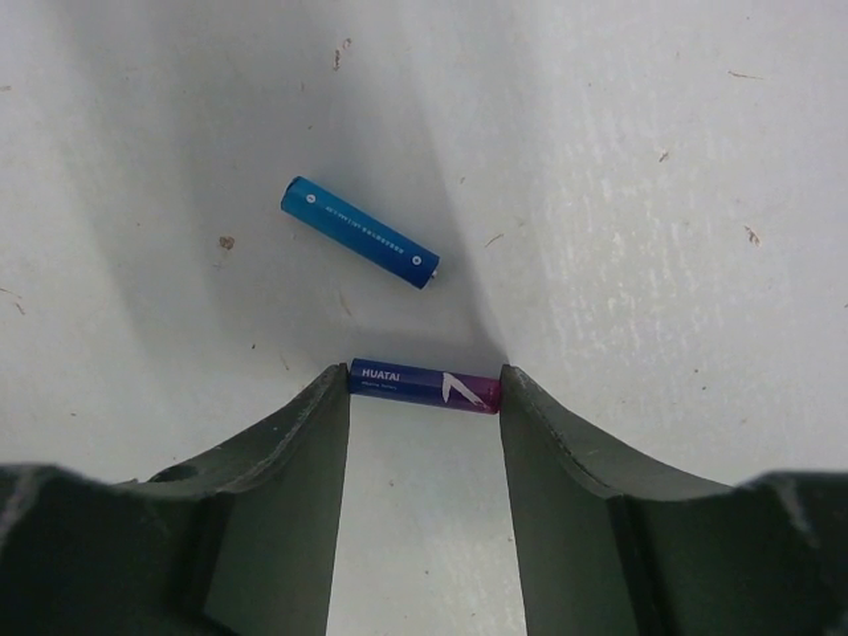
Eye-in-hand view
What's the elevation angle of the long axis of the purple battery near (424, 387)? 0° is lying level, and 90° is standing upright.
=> 3 deg.
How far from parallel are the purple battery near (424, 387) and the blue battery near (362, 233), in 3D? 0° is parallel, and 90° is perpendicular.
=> 22 deg.
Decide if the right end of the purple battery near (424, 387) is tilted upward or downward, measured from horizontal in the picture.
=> Down.
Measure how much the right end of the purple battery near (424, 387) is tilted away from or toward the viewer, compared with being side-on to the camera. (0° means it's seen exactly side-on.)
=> 0 deg.
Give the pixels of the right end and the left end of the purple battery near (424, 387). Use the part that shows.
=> (500, 399) and (349, 374)
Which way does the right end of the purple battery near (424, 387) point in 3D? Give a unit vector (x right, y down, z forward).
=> [0.99, 0.16, -0.02]
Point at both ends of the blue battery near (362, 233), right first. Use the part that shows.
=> (434, 275) and (286, 188)
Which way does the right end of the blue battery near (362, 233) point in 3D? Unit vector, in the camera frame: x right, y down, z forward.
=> [0.86, 0.49, 0.11]
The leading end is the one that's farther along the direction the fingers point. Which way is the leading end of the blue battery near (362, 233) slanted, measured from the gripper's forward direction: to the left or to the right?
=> Left.
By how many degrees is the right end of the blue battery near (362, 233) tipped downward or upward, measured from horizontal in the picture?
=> 30 deg down.
